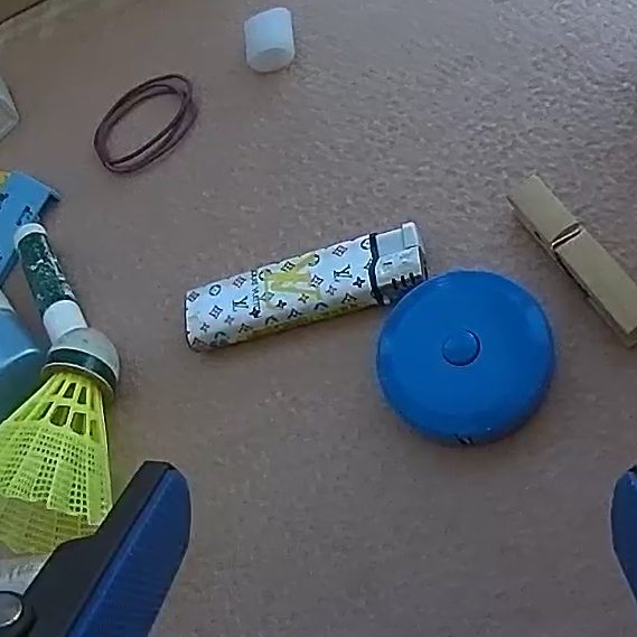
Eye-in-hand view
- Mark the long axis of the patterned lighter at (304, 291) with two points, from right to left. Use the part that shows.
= (426, 254) and (182, 328)
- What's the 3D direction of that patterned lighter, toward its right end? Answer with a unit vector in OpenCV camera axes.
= x=0.92, y=-0.27, z=-0.27
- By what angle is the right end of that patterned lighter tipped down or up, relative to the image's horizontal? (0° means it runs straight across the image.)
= Up by 17°
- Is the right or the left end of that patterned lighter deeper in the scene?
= Left
